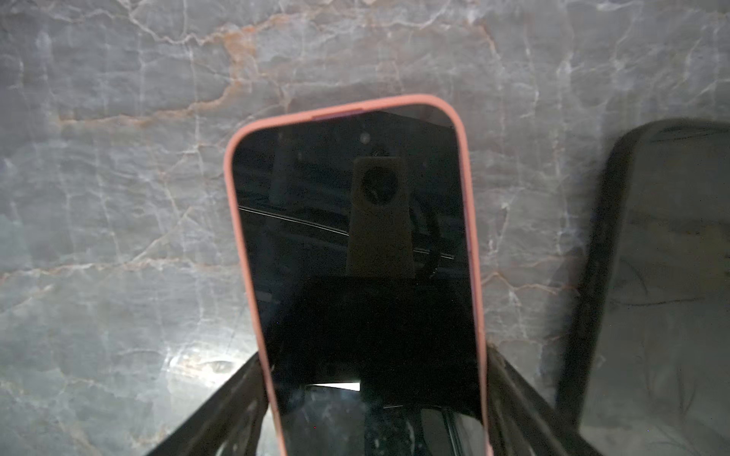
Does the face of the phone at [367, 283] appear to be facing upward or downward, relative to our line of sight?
Downward.
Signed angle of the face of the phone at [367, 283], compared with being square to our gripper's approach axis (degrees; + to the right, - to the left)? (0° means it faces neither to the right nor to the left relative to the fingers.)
-2
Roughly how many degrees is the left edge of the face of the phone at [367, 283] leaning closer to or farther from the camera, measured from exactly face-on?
Farther from the camera by 3°.
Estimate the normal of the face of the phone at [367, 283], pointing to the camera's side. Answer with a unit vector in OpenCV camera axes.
(-0.06, 0.12, -0.99)
